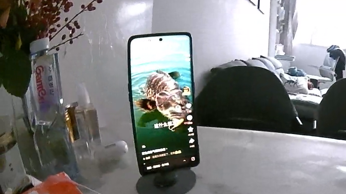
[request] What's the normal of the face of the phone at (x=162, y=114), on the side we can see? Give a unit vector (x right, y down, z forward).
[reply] [0.08, 0.09, -0.99]
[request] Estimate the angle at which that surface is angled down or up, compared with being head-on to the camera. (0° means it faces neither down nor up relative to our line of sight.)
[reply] Down by 9°
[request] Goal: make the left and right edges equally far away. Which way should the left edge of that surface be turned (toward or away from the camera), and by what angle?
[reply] Turn it away from the camera by 2°
